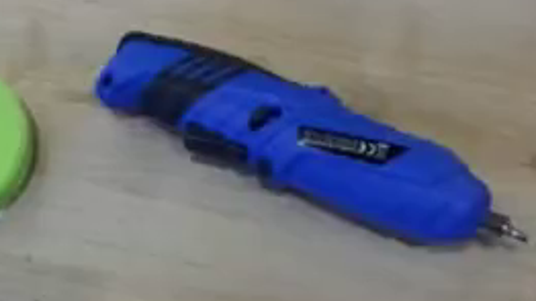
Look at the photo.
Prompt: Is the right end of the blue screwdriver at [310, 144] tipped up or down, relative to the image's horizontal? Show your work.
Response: Ends: right [525, 243]; left [108, 51]
Result: Down

